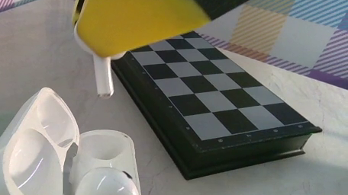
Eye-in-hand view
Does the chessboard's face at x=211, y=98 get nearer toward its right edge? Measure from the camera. No
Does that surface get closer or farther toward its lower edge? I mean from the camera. Closer
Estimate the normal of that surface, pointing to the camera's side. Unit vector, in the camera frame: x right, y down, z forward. (0.24, -0.80, -0.54)
